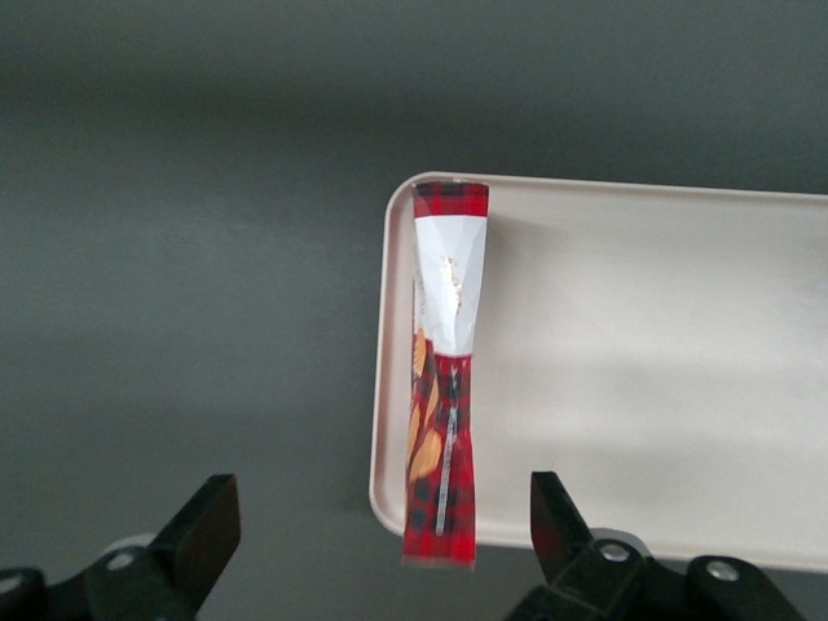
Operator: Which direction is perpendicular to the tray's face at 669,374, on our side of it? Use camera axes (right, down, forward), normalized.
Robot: [-0.05, 0.05, -1.00]
